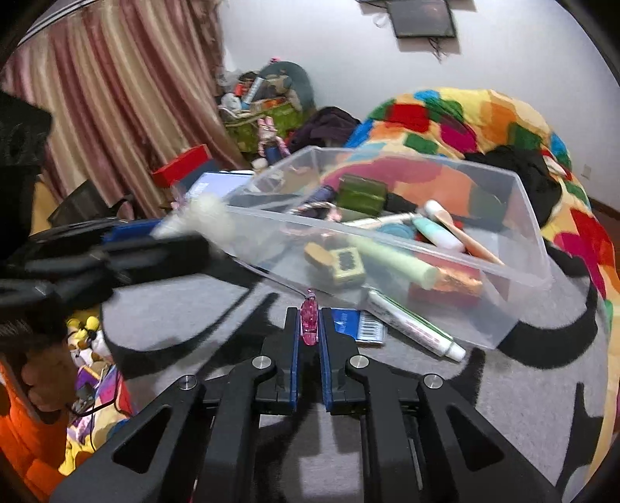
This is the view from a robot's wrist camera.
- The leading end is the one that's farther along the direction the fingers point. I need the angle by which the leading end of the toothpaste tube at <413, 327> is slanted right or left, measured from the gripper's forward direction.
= left by 50°
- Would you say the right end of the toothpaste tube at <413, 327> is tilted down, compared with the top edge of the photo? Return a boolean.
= true
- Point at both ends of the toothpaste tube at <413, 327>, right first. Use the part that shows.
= <463, 358> and <363, 295>
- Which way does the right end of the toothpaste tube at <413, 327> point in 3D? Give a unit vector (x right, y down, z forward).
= (0.74, 0.44, -0.51)
